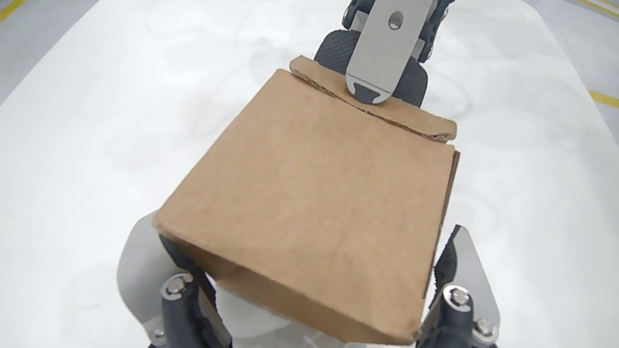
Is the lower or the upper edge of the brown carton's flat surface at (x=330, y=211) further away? upper
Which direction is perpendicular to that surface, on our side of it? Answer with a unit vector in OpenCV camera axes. x=0.07, y=-0.57, z=-0.82
